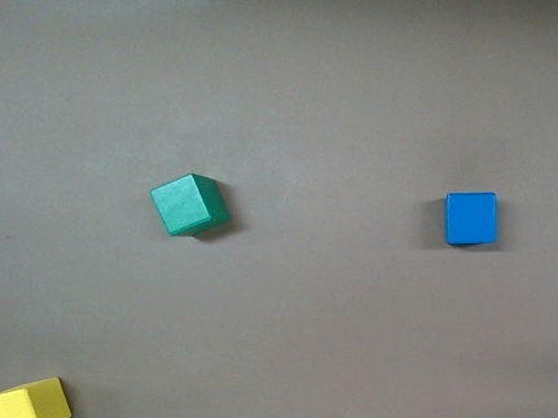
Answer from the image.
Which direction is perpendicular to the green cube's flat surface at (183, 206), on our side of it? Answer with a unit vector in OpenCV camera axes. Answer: x=-0.31, y=-0.05, z=-0.95
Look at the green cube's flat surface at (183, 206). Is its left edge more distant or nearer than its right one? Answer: More distant.
